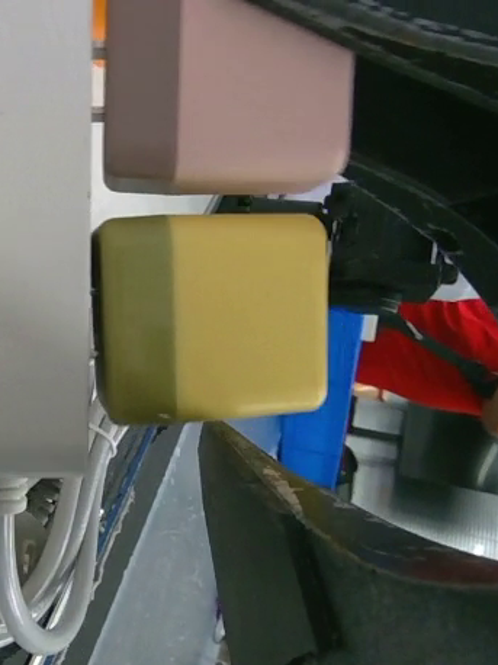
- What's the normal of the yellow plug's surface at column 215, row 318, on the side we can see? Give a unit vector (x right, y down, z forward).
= x=0.35, y=0.02, z=-0.93
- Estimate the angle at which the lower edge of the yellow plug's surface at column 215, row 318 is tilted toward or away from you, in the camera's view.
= 0°
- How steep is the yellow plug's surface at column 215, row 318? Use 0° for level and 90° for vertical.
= 58°
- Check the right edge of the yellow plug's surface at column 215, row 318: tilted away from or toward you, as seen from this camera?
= away
